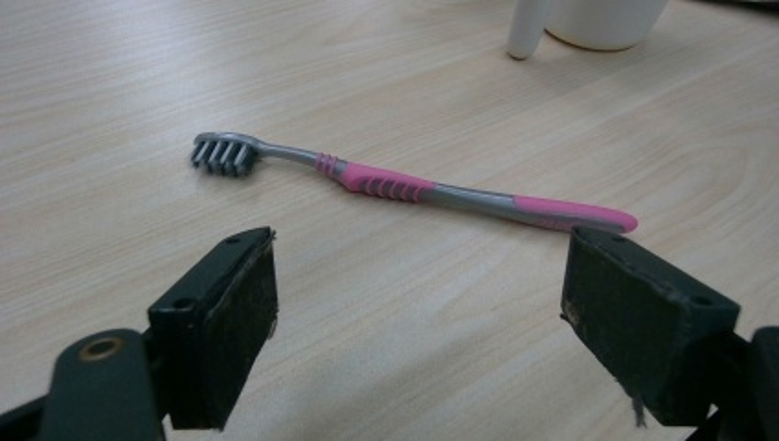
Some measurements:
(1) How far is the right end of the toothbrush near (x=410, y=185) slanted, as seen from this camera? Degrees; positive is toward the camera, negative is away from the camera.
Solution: 7
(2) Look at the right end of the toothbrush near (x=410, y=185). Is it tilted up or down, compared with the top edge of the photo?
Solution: Down
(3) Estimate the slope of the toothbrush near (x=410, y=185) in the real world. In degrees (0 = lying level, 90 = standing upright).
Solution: 0 degrees
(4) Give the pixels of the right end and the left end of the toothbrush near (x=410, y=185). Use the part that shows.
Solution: (x=633, y=235) and (x=194, y=138)
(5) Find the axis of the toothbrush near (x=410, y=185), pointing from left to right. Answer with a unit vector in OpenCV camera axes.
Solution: x=0.97, y=0.22, z=-0.13
